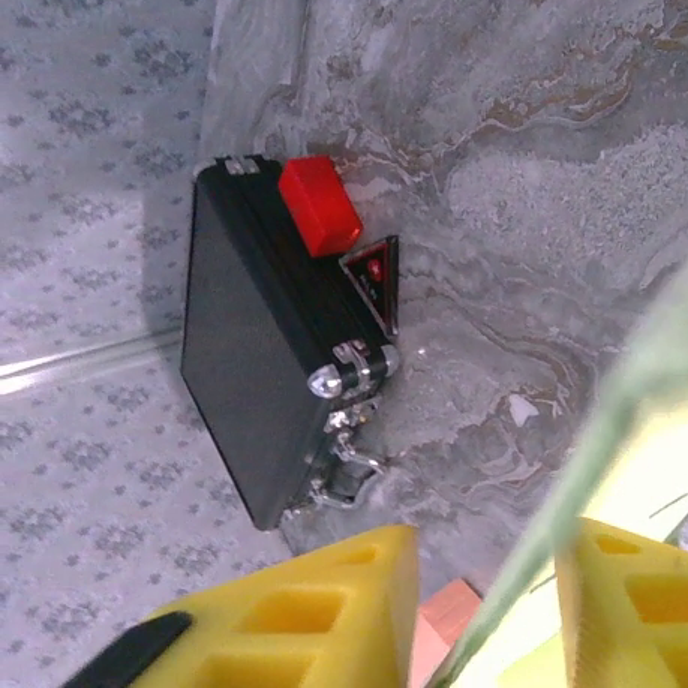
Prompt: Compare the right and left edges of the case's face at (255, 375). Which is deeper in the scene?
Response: The left edge.

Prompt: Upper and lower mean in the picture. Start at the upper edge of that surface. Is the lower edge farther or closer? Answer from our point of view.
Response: Farther.

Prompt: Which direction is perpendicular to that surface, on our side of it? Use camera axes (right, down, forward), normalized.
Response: x=-0.85, y=0.29, z=-0.44

